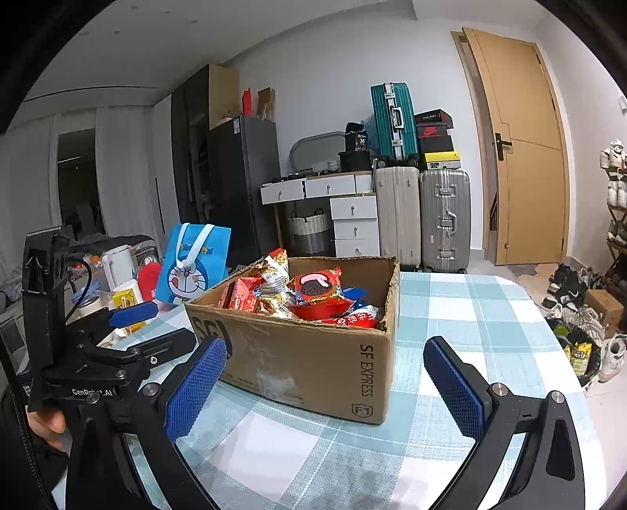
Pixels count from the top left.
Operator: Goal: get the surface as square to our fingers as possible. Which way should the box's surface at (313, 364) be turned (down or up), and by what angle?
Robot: turn it 8° up
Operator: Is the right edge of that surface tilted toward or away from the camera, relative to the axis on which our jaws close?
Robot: toward
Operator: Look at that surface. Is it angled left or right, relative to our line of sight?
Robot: left
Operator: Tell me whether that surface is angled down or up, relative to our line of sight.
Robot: down
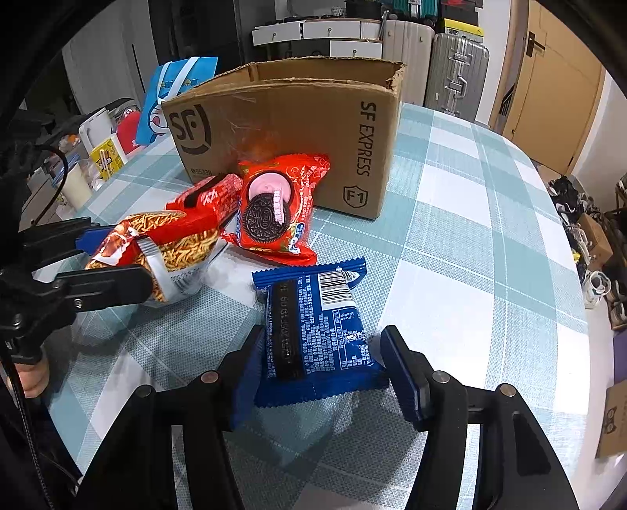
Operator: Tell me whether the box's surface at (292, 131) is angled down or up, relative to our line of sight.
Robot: down
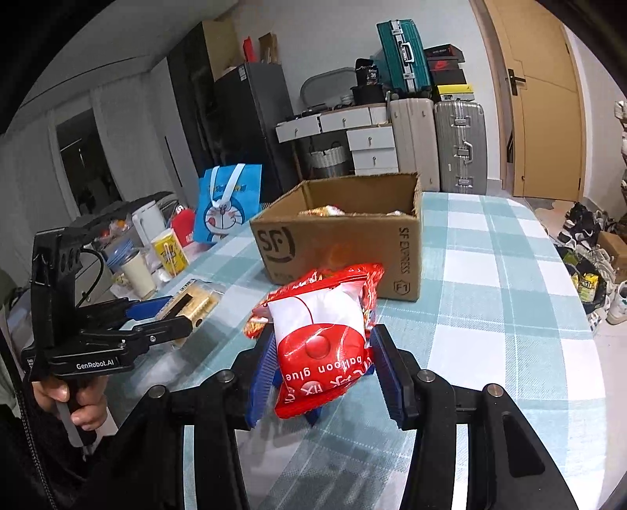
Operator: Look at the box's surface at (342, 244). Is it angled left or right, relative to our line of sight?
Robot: left
